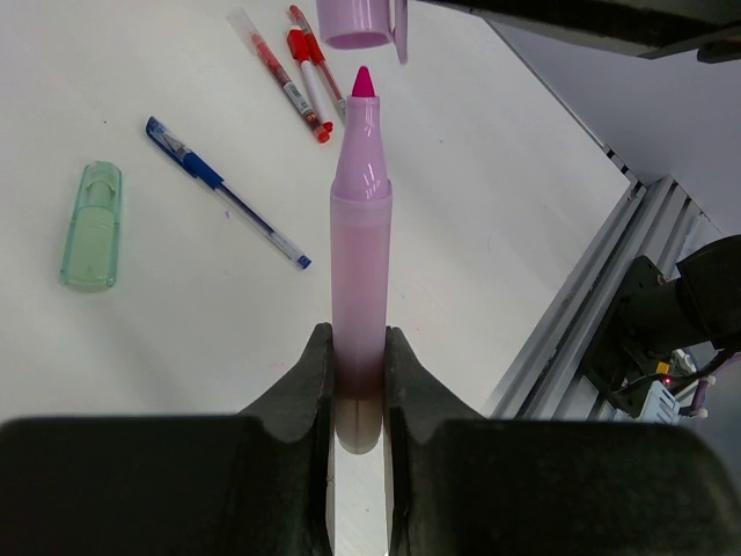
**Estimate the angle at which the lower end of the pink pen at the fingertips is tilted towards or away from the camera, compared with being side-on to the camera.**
away by 27°

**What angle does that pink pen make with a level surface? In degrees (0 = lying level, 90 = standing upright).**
45°

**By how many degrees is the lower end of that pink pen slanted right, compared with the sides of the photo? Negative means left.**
-1

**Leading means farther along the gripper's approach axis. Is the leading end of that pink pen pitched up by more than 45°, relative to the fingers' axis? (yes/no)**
yes

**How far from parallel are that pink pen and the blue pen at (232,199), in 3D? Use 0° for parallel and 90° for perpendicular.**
50°

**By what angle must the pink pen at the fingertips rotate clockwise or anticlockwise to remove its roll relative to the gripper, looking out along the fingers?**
turn it anticlockwise by 1°

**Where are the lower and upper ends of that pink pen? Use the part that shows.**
(358,452) and (363,66)

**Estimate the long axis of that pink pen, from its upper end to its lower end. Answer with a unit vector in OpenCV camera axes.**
[-0.02, 0.91, 0.41]

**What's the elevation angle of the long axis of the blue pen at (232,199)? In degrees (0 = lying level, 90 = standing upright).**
2°

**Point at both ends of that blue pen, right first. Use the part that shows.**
(308,265) and (146,122)

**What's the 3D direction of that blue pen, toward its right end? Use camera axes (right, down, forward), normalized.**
[0.74, 0.66, 0.12]

